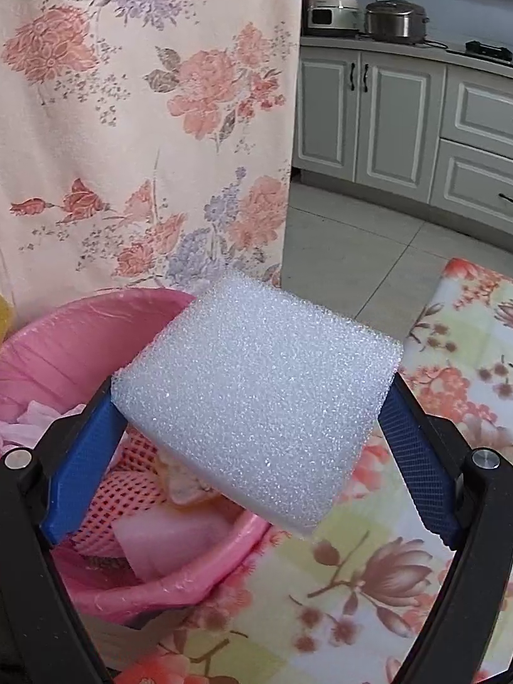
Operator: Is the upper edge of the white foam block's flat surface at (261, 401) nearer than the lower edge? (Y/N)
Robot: N
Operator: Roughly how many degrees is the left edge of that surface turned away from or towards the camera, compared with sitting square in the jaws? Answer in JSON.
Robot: {"direction": "away", "degrees": 1}
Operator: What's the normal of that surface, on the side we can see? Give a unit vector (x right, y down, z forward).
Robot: (-0.01, -0.52, -0.85)
